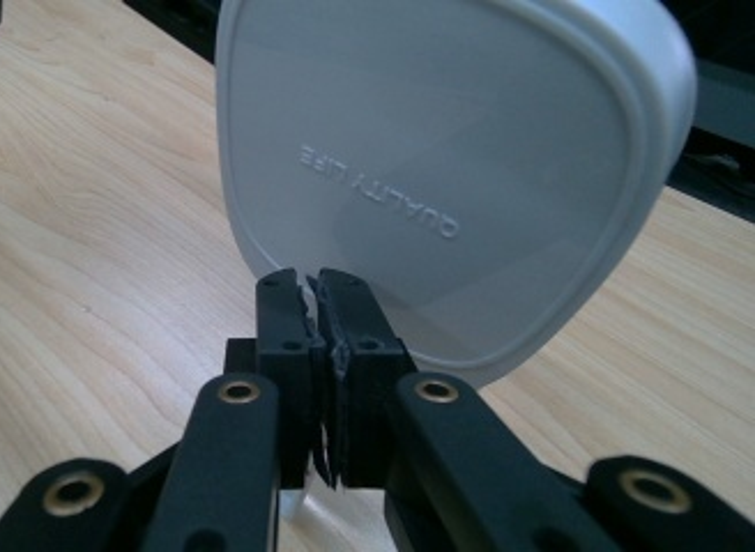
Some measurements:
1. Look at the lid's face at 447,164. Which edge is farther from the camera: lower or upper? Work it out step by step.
Normal (right, down, forward): (-0.47, 0.50, -0.73)
Result: Lower
